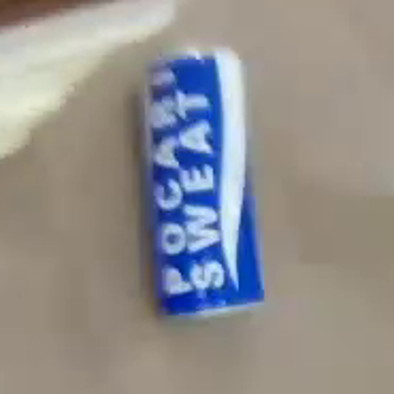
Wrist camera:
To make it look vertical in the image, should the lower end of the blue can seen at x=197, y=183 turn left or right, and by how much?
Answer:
Turn it left by 3°
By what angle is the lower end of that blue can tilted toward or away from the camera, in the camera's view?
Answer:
Toward by 8°
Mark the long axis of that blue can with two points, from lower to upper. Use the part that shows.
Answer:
x=206, y=315 and x=193, y=51
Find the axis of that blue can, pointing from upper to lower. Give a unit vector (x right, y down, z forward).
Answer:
(0.07, 0.99, -0.11)
